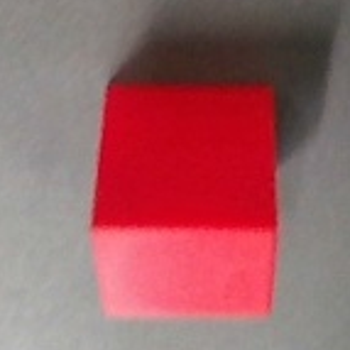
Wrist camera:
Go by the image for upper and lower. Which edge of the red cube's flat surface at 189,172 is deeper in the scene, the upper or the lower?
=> upper
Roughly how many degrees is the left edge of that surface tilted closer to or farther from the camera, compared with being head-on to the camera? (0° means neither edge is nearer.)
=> farther by 1 deg
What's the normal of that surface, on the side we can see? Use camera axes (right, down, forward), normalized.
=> (-0.03, -0.61, -0.79)
